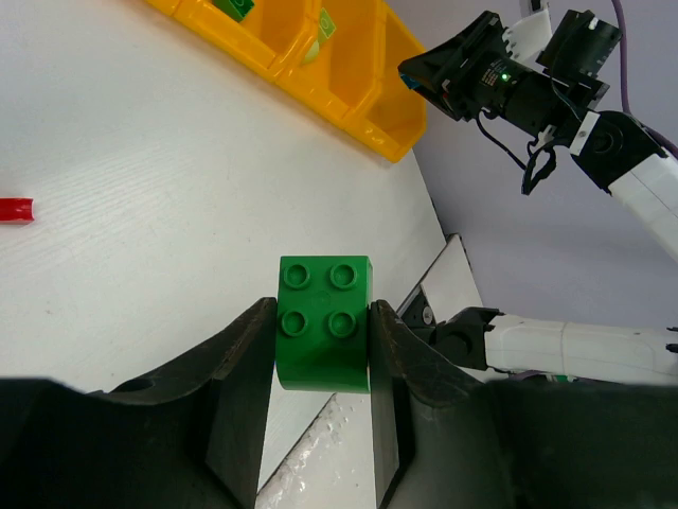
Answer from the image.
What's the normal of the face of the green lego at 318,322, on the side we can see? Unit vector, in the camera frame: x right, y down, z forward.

[-0.08, -0.19, -0.98]

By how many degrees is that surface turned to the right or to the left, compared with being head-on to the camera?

7 degrees to the left.

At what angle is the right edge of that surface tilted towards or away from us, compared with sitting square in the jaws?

5 degrees towards us.

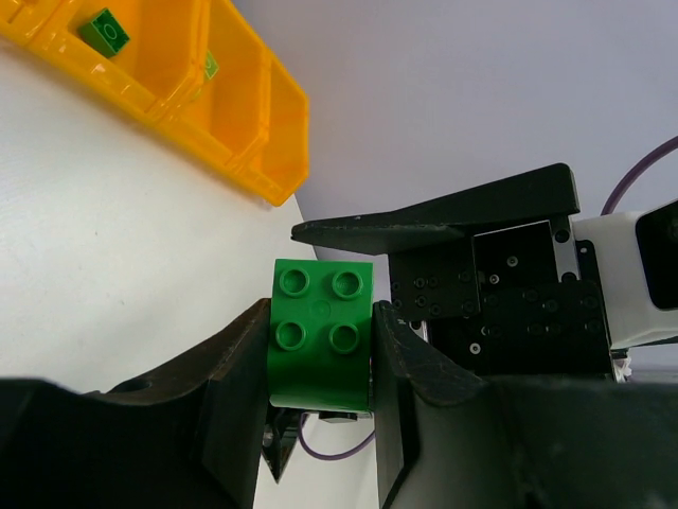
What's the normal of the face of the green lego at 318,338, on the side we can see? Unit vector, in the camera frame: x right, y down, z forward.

[-0.02, -0.27, -0.96]

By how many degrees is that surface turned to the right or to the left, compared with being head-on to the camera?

4 degrees to the left.

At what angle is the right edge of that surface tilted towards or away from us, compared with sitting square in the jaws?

2 degrees towards us.

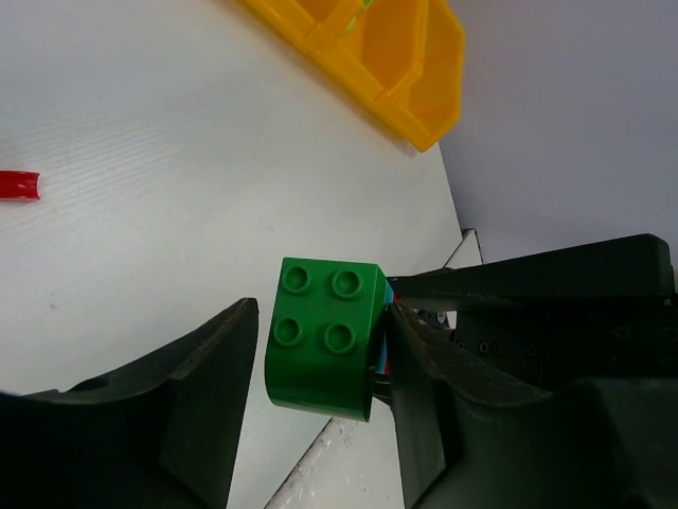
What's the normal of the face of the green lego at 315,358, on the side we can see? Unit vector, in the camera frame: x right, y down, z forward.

[-0.17, -0.24, -0.96]

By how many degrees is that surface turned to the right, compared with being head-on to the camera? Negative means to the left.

-13

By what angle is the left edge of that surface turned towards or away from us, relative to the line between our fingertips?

10 degrees away from us.

